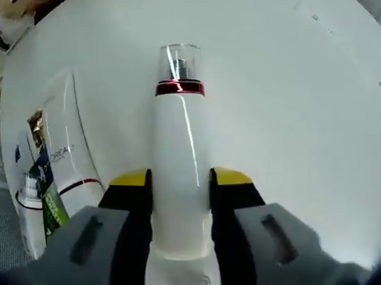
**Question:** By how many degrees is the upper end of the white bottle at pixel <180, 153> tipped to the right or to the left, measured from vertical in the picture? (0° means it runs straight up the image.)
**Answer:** Left by 1°.

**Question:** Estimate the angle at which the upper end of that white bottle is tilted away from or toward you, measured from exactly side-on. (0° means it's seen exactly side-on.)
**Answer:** Away by 13°.

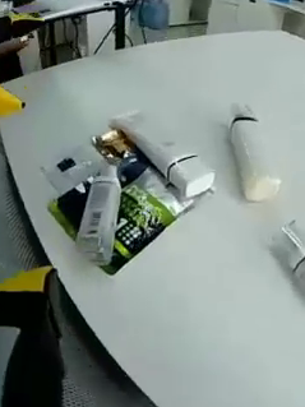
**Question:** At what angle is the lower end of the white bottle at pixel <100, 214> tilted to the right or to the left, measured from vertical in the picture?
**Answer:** Left by 12°.

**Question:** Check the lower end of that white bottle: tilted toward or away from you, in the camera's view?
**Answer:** Toward.

